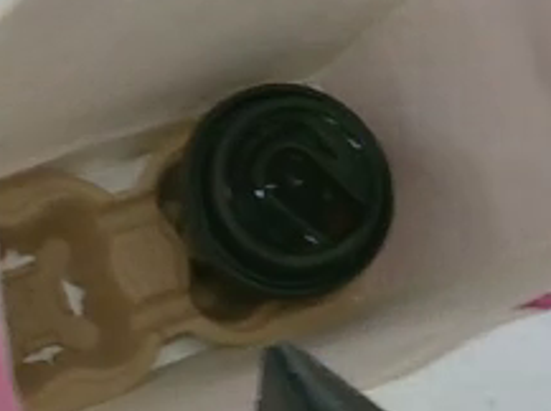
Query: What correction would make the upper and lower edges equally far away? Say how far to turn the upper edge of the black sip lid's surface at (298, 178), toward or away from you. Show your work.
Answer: Normal (right, down, forward): (0.26, -0.19, -0.95)
Result: turn it 13 degrees toward me
